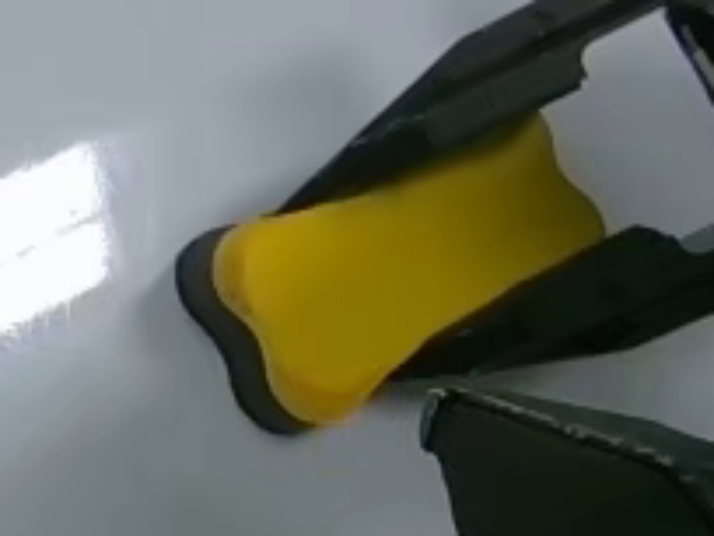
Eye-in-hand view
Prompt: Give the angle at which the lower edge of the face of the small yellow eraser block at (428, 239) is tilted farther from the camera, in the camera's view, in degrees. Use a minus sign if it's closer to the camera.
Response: -20

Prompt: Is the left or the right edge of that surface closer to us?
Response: The left edge.

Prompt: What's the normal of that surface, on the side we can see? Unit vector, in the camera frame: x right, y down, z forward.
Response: x=0.44, y=-0.28, z=-0.85

